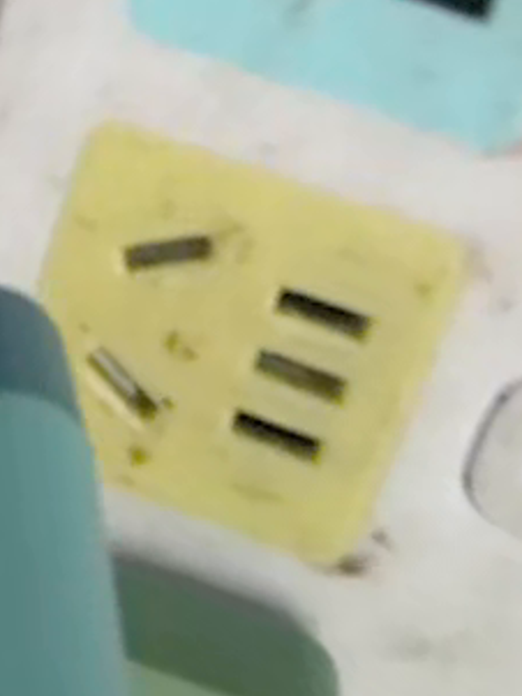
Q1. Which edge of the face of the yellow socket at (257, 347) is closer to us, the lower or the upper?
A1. the upper edge

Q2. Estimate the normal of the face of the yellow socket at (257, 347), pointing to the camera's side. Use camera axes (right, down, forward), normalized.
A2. x=-0.02, y=0.52, z=-0.85

